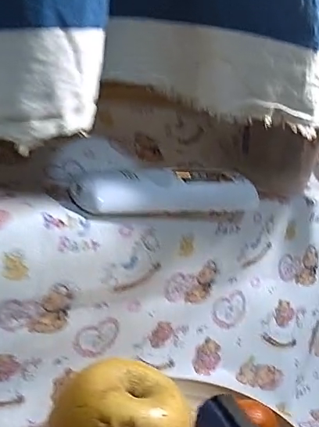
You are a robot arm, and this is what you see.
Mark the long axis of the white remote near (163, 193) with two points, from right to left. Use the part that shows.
(258, 191) and (68, 195)
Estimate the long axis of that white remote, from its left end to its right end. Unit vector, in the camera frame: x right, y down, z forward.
(0.87, -0.04, 0.49)
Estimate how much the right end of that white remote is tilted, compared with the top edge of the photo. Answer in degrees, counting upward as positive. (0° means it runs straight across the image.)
1
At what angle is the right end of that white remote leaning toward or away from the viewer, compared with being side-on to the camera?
31 deg away from the viewer.
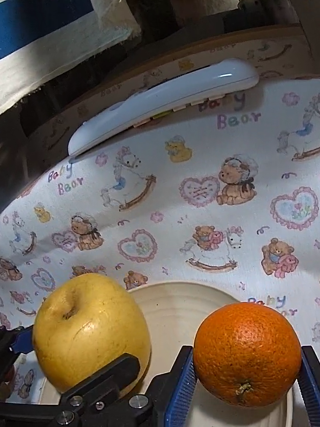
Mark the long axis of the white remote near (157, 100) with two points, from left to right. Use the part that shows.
(65, 149) and (257, 71)
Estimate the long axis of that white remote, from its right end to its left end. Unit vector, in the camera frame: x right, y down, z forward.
(-0.85, 0.21, 0.48)
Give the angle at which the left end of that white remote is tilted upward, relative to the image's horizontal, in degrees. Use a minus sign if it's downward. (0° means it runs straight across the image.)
-22
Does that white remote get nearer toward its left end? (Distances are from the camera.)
No.
